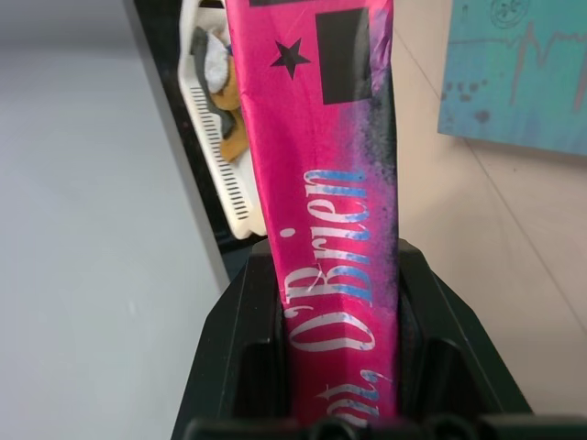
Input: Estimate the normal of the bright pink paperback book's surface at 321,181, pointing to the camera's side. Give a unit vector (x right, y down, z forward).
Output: x=-0.05, y=0.18, z=-0.98
